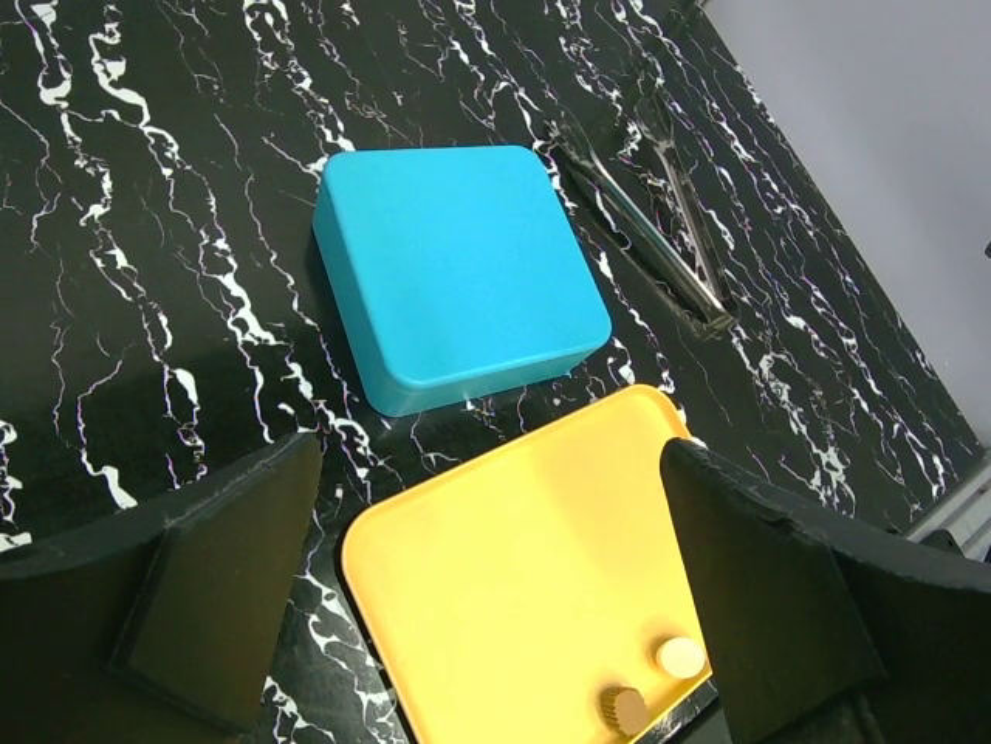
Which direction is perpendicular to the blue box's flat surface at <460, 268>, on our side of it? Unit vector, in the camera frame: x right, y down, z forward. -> [0.36, -0.35, -0.86]
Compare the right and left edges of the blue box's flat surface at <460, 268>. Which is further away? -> Right.
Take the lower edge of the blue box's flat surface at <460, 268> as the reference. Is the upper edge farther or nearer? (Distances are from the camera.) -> Farther.
